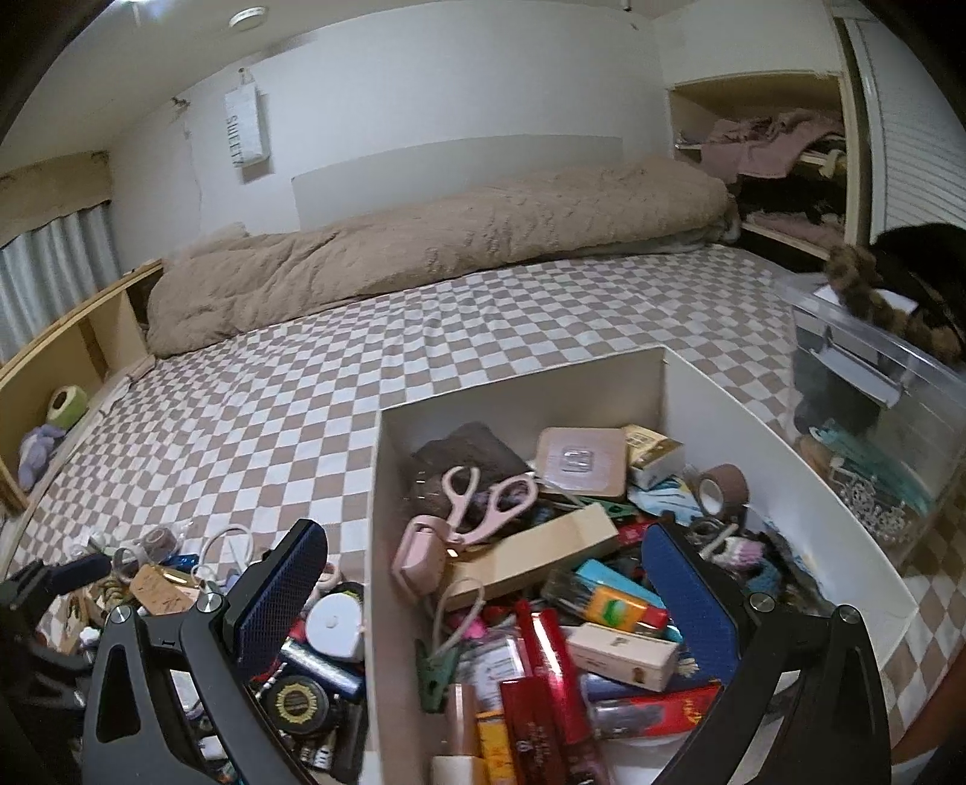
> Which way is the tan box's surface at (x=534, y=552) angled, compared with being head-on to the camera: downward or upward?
Up
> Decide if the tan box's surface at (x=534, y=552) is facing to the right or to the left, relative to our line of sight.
Left
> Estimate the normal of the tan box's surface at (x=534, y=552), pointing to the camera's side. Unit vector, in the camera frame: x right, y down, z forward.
(-0.30, -0.82, -0.48)
